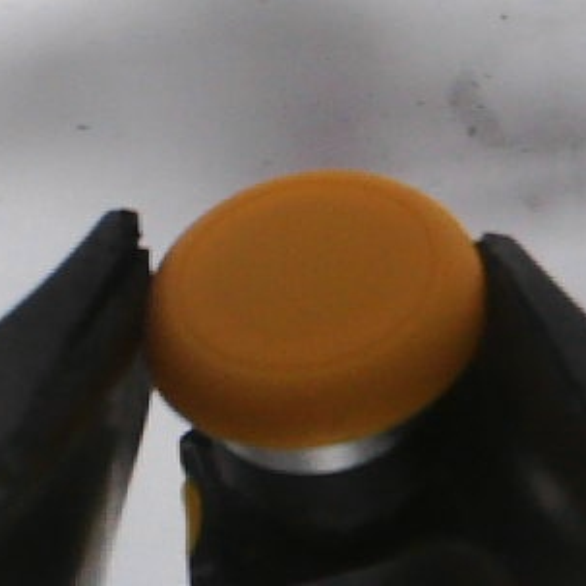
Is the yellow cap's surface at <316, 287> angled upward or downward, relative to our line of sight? up
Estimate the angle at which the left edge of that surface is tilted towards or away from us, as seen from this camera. away by 6°
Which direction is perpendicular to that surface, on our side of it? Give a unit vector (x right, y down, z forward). [-0.09, -0.65, -0.75]
